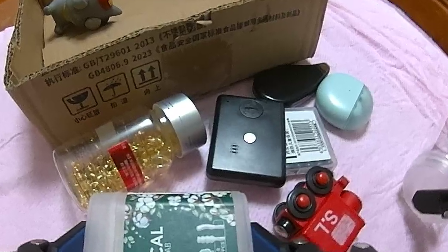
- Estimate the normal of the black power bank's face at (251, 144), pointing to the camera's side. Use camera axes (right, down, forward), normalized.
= x=0.07, y=-0.61, z=-0.79
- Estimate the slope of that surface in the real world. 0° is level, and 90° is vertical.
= 0 degrees.
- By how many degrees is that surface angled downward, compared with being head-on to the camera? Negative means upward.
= -34
